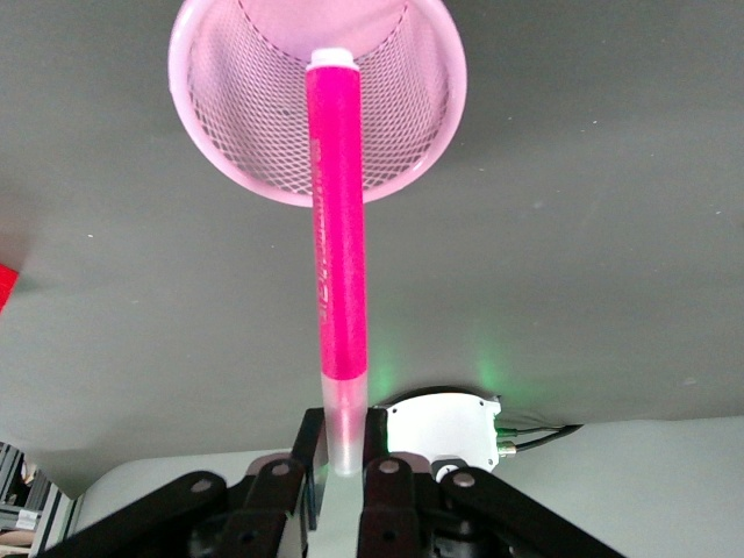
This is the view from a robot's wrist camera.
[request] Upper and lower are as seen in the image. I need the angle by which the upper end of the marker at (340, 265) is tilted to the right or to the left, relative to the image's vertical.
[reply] 3 deg to the left
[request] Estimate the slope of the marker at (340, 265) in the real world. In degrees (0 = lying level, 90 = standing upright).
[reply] 35 deg
